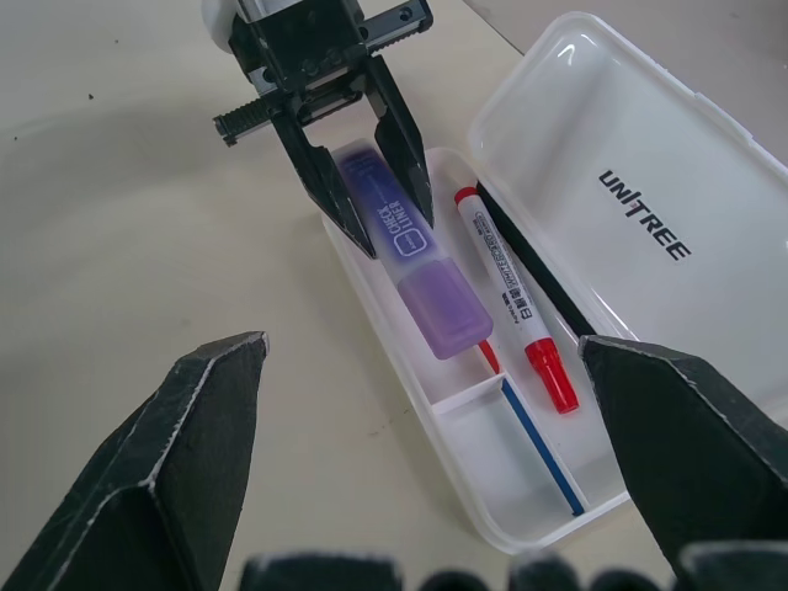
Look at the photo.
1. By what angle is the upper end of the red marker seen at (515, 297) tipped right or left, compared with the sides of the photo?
25° left
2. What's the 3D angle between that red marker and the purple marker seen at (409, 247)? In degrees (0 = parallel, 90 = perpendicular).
11°
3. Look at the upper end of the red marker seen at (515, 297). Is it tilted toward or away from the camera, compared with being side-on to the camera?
Away from the camera
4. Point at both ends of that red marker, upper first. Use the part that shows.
(463, 188) and (569, 411)
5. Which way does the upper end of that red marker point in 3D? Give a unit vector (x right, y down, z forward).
(-0.28, -0.83, 0.48)
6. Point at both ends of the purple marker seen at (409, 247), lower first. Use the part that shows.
(470, 348) and (347, 144)
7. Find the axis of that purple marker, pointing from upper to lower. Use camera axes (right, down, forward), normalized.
(0.45, 0.81, -0.39)
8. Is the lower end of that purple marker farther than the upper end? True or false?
False
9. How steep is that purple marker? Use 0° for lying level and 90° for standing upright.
4°
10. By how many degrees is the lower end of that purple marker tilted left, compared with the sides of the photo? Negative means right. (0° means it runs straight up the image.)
-31
